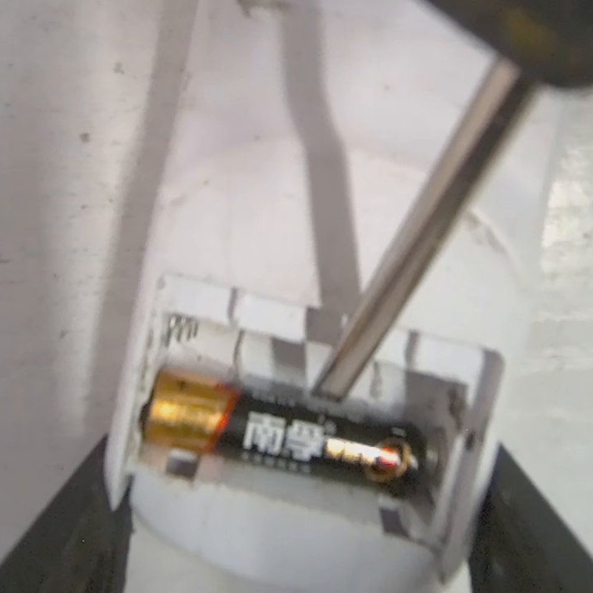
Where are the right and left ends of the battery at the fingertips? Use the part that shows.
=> [427, 470] and [145, 400]
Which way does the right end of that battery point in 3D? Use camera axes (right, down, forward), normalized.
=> [0.96, 0.22, 0.17]
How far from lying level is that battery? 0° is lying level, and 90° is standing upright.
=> 3°
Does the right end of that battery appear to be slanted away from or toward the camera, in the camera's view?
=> away
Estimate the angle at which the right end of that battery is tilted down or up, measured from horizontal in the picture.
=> 14° down
